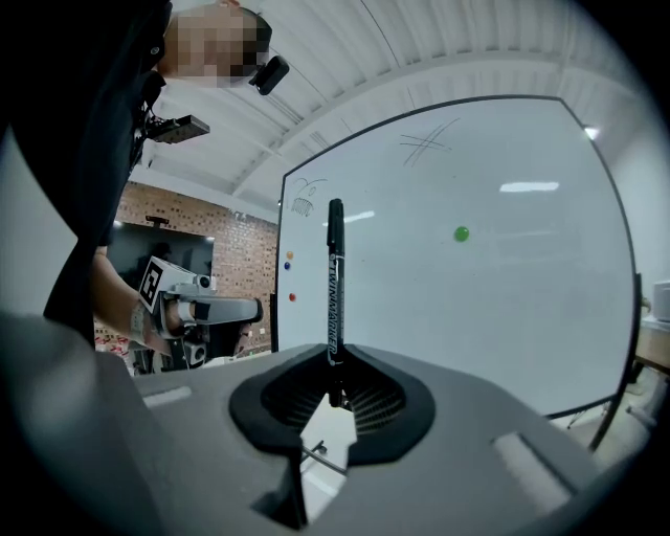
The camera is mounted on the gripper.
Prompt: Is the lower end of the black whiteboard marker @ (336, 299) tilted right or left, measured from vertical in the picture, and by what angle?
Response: 0°.

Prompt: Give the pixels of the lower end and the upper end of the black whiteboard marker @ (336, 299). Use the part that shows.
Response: (335, 406) and (336, 199)

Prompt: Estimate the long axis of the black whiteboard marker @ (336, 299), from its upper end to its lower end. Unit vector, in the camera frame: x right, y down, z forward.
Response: x=-0.01, y=0.98, z=-0.21

